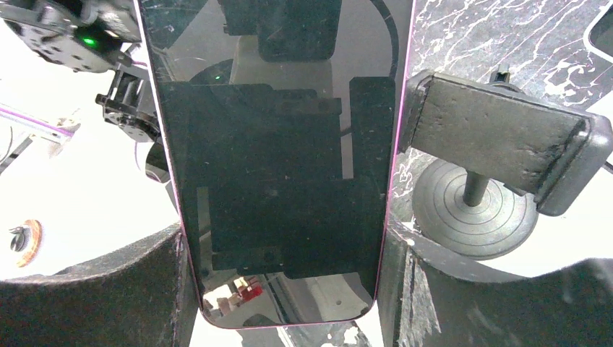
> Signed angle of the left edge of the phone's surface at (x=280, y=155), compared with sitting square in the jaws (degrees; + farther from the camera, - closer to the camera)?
-4
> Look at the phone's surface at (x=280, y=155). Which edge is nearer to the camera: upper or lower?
Upper.
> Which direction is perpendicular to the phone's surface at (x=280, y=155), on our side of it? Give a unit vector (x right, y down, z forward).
(0.08, 0.40, -0.91)
